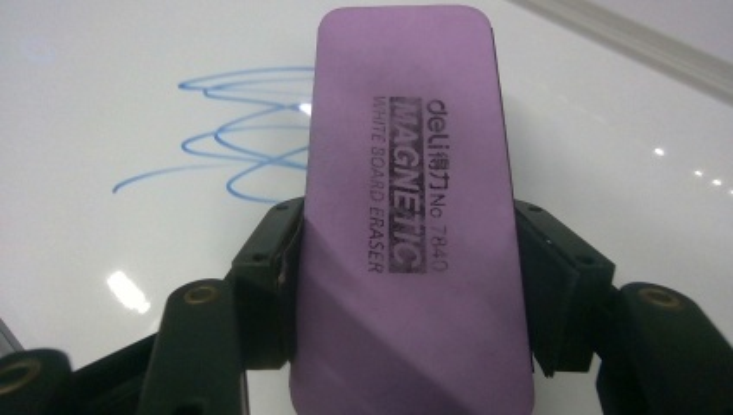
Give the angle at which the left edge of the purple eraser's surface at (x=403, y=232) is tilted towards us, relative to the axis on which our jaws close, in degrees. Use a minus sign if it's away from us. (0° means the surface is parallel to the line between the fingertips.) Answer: -4
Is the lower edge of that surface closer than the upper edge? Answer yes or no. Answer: Yes
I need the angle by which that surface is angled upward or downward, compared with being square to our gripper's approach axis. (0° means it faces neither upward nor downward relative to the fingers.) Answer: 33 degrees upward
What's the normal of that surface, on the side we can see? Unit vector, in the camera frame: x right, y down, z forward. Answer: (-0.06, -0.27, -0.96)
